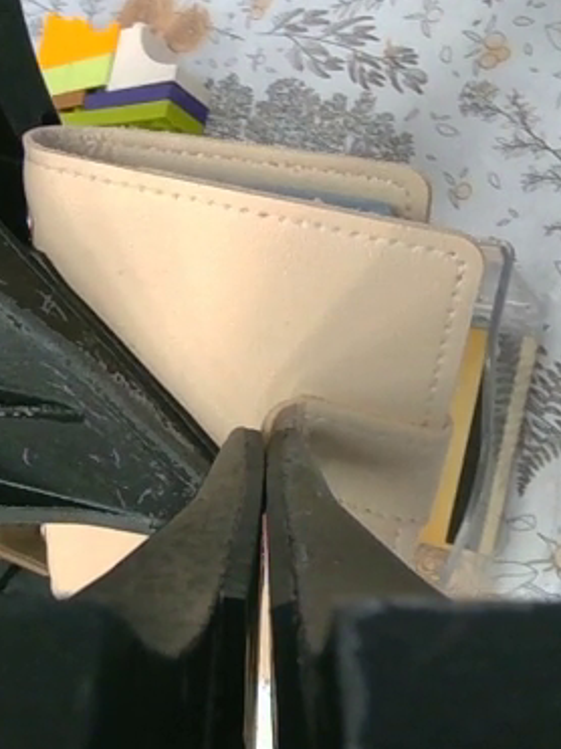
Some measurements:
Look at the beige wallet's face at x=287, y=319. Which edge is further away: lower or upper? lower
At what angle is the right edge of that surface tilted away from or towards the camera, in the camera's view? towards by 20 degrees
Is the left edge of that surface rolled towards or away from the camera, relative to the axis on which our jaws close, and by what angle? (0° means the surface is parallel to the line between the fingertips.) away by 19 degrees
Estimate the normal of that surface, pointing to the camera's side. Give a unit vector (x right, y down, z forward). [-0.32, 0.47, -0.82]
